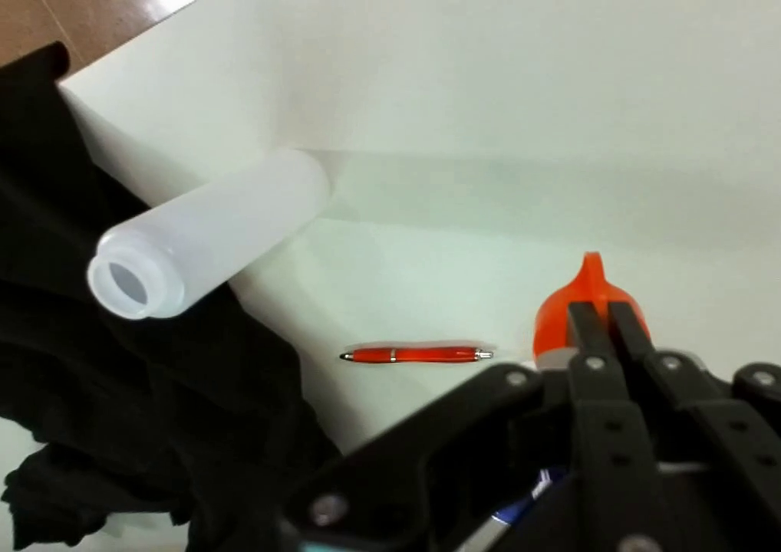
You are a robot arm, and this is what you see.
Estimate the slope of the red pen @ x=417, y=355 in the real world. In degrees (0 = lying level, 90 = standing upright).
1 degree
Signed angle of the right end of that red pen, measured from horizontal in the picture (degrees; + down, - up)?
-1
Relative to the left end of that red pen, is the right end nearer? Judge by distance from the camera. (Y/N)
Y
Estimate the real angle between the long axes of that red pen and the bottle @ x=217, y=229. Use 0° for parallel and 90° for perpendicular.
90 degrees
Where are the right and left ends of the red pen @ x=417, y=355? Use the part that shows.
x=492, y=354 and x=340, y=355
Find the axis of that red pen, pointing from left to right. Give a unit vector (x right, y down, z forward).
[0.87, -0.05, -0.49]
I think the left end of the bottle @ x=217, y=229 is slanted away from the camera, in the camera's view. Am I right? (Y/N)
N
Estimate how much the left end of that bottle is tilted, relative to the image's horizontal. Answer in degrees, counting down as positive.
31
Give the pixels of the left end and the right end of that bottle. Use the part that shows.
x=99, y=301 and x=320, y=165
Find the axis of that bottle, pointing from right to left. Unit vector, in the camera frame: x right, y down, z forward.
[-0.40, 0.48, -0.78]
